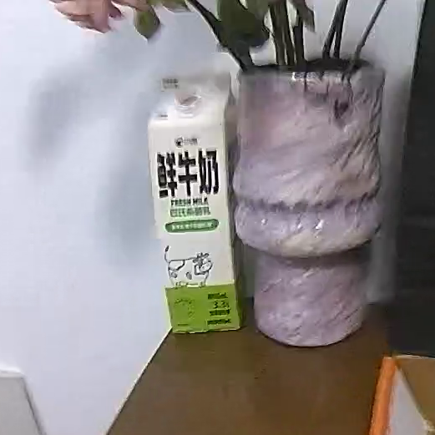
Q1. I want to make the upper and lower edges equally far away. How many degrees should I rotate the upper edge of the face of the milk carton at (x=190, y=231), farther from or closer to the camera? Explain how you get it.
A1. Normal (right, down, forward): [-0.20, 0.36, -0.91]
Result: Turn it farther from the camera by 23°

